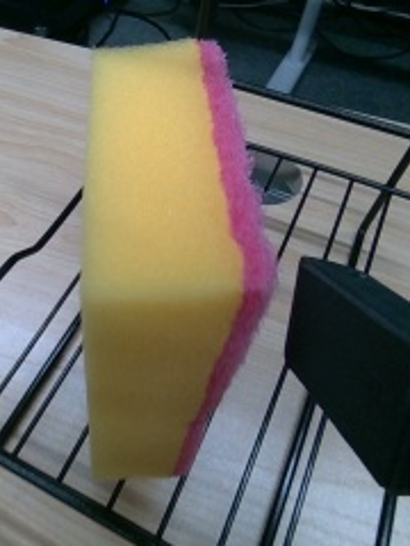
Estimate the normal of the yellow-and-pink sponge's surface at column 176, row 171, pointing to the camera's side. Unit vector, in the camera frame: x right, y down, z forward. x=0.10, y=-0.59, z=-0.80
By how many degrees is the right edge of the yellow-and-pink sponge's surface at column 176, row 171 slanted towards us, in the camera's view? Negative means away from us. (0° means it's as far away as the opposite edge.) -4
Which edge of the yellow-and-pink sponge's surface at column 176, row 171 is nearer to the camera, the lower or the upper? the lower edge
